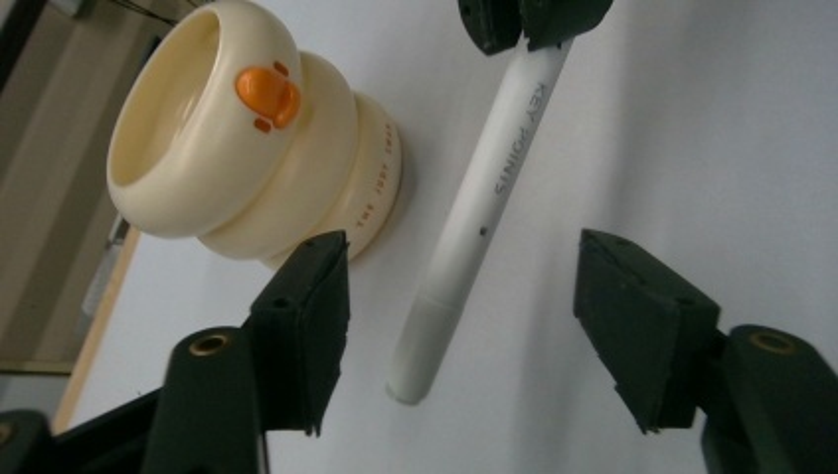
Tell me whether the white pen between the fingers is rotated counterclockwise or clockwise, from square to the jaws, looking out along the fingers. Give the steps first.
Ends: upper (547, 32); lower (400, 400)
Axis, lower to upper (right, down, forward): (0.37, -0.93, -0.01)
Fingers: (0.00, -0.30, 0.95)
Result: Clockwise.
